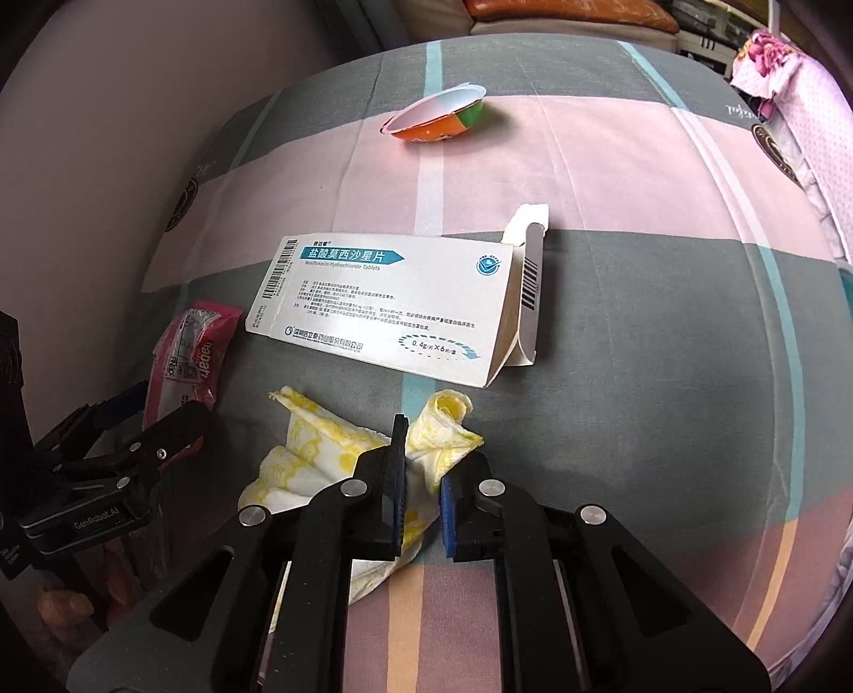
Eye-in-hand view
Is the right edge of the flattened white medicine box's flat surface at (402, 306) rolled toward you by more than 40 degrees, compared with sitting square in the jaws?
nope
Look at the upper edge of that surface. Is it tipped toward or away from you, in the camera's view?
away
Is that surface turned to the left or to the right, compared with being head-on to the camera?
left
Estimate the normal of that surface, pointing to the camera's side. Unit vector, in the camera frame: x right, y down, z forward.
[-0.26, -0.28, -0.93]
